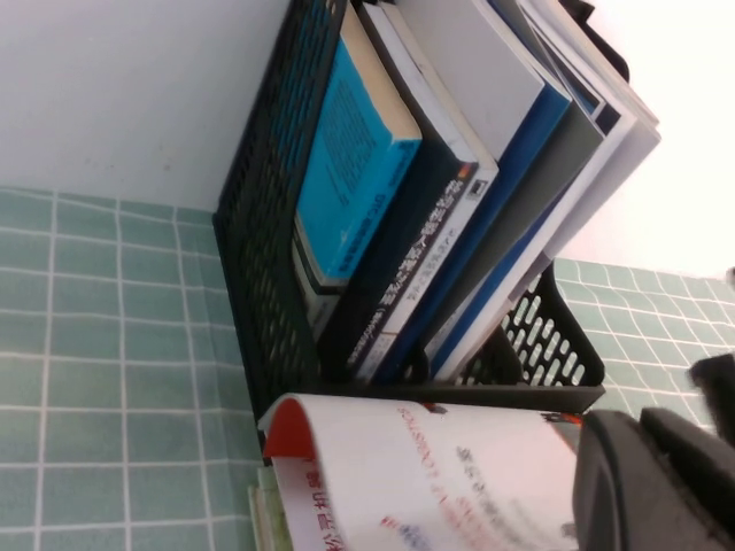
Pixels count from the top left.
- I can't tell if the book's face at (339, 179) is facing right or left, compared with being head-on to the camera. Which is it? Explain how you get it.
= Normal (right, down, forward): [-0.88, -0.04, -0.47]
Result: left
